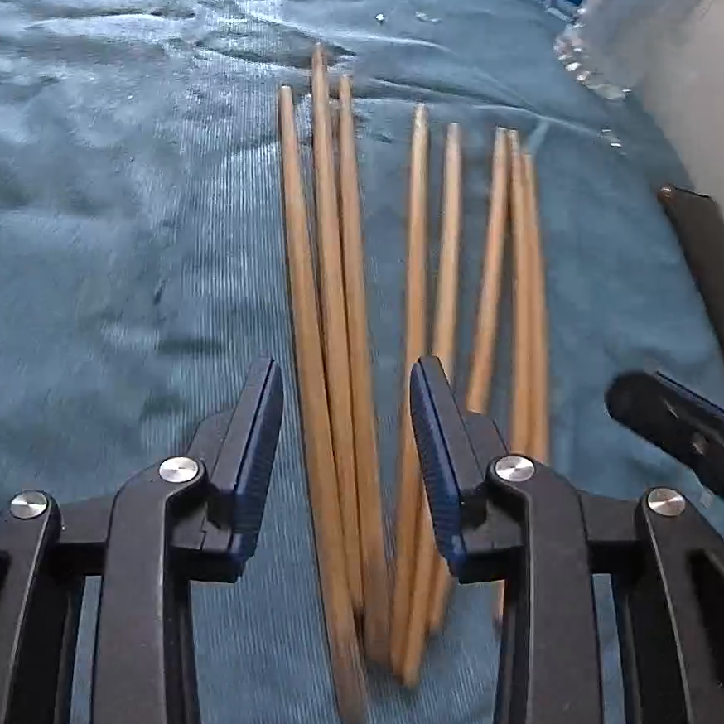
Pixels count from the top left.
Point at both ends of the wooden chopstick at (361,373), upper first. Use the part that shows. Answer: (341,75) and (379,666)
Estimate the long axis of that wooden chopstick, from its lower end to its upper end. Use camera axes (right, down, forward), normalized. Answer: x=-0.06, y=-0.93, z=0.35
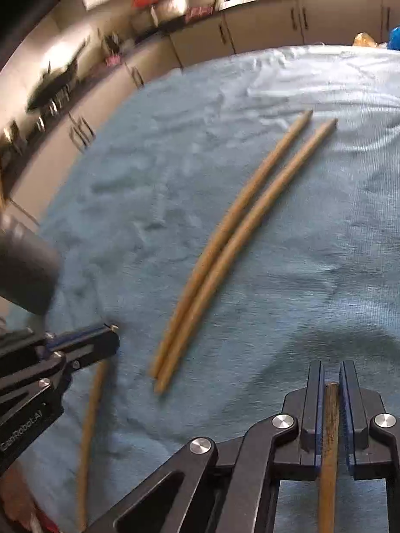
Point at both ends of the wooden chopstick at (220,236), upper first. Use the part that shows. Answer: (312,111) and (153,376)
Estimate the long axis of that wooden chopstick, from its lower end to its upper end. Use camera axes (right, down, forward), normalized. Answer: x=0.48, y=-0.86, z=0.17
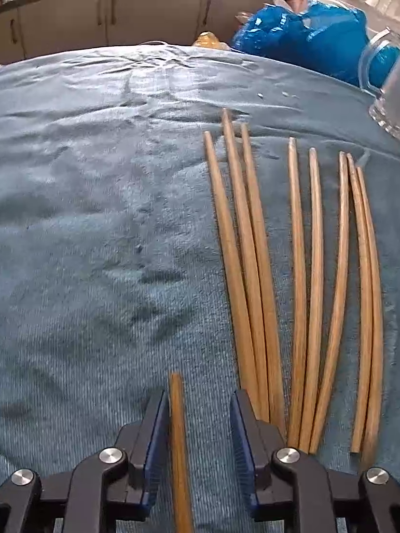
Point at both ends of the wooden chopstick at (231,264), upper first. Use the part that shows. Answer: (207,131) and (250,399)
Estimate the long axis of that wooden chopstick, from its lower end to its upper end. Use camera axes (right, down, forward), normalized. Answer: x=-0.09, y=-0.86, z=0.49
